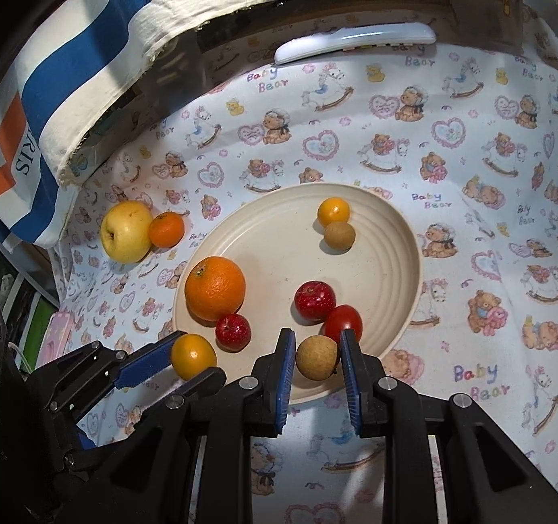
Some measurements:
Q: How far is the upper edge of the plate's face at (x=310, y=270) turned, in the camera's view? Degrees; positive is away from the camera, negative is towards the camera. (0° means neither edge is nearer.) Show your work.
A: Normal (right, down, forward): [-0.35, -0.59, -0.72]
Result: 36
